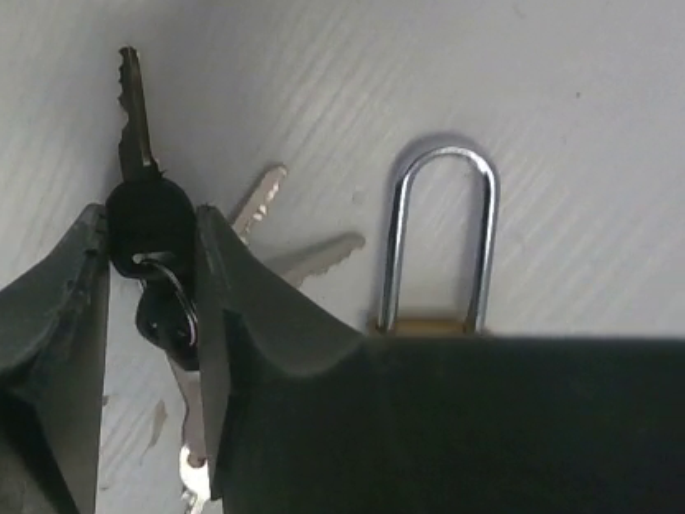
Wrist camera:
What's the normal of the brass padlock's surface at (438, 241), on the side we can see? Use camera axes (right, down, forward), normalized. x=0.22, y=0.42, z=-0.88
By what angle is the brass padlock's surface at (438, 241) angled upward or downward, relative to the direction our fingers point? 35° up
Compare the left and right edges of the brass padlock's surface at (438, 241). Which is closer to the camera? left
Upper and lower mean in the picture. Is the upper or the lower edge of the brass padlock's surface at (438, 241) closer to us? upper
